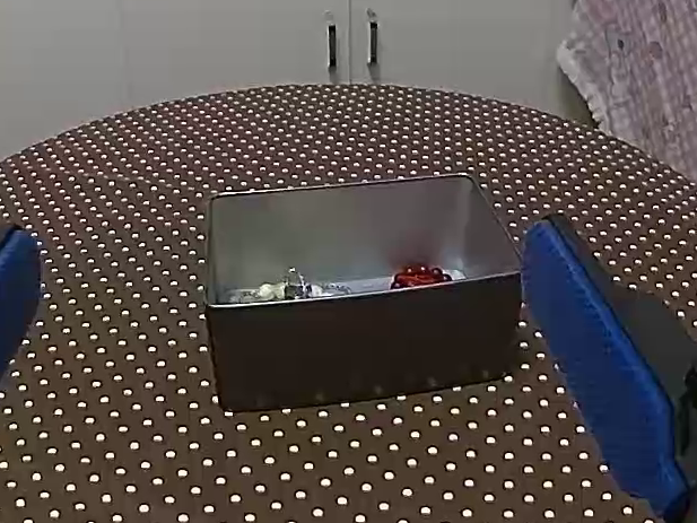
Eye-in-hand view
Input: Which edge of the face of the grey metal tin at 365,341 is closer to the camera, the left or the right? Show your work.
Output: Normal (right, down, forward): (0.17, 0.59, -0.79)
Result: the left edge
